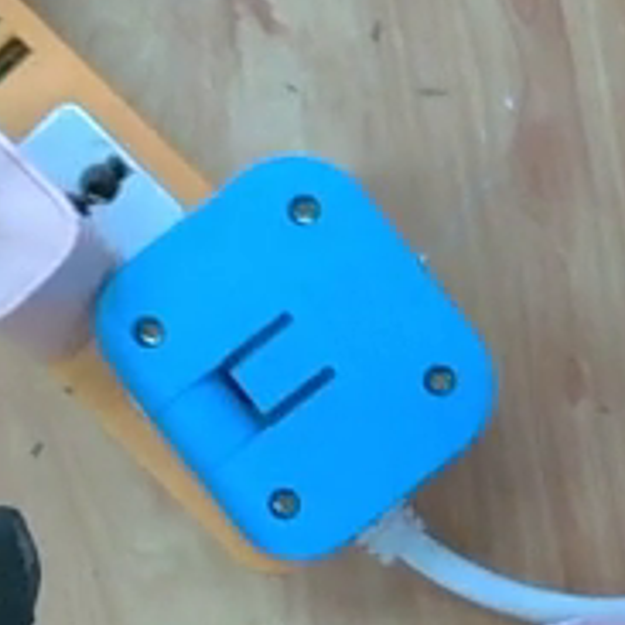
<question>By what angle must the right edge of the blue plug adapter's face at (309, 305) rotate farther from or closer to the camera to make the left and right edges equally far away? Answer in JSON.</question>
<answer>{"turn": "farther", "degrees": 5}</answer>
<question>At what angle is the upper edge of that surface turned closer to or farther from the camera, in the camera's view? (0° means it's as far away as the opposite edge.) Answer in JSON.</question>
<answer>{"direction": "farther", "degrees": 5}</answer>
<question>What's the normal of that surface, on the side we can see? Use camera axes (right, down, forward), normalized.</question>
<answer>(-0.08, -0.08, -0.99)</answer>
